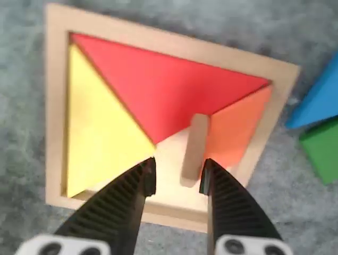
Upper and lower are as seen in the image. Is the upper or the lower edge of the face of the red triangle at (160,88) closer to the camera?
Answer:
the upper edge
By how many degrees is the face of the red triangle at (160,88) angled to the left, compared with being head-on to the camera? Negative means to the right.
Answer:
7
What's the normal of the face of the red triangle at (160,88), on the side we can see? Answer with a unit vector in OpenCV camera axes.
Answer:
(-0.09, 0.47, -0.88)
